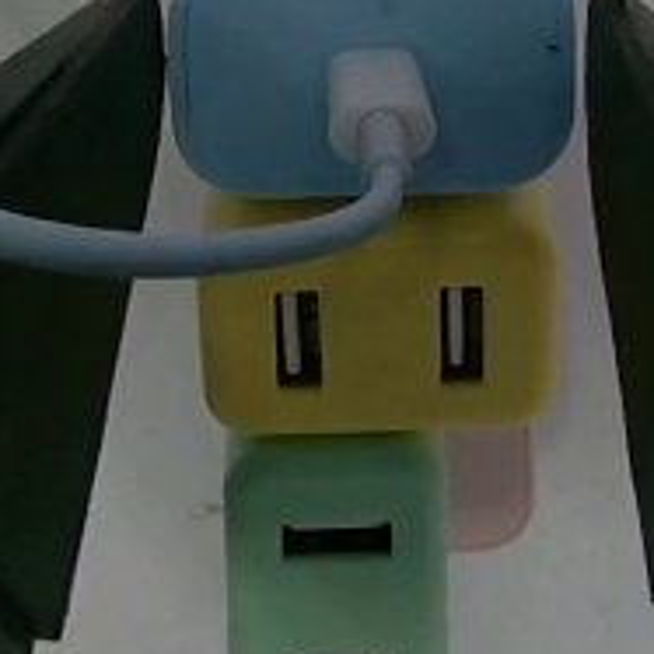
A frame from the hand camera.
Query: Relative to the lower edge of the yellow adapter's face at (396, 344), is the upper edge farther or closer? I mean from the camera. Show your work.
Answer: Normal (right, down, forward): [-0.01, 0.50, -0.87]
Result: closer
